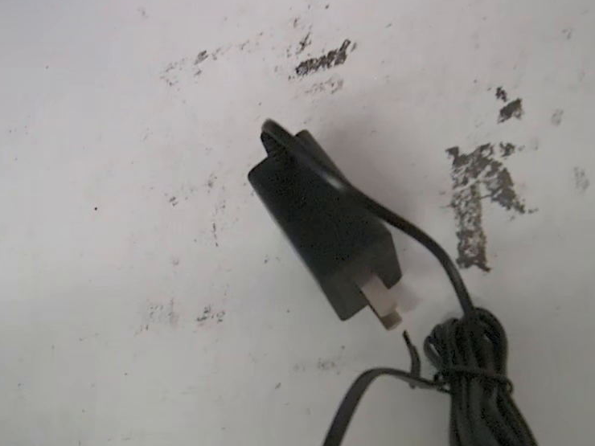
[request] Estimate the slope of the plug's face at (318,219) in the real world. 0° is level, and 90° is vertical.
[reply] 3°
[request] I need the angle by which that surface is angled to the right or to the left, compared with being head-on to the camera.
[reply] Left by 21°
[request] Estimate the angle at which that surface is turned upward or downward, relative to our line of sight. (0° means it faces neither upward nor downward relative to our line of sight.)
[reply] Up by 28°
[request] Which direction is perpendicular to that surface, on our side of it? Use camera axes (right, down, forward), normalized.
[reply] [-0.35, -0.44, -0.83]
